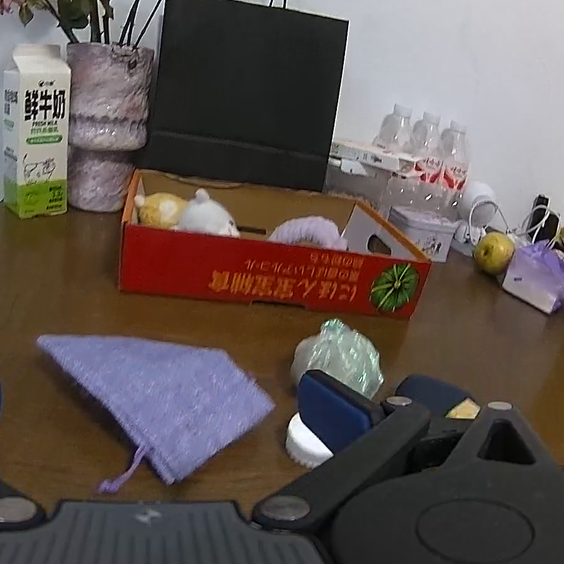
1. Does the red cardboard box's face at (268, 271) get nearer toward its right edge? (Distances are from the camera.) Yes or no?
no
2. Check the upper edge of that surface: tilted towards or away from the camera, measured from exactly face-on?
towards
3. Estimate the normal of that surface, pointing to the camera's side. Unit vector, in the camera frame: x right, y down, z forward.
(0.21, 0.50, -0.84)
